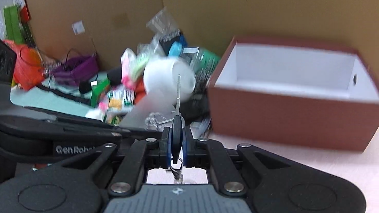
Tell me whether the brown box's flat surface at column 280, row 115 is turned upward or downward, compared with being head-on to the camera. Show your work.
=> Normal (right, down, forward): x=-0.39, y=0.66, z=-0.64
Result: Down
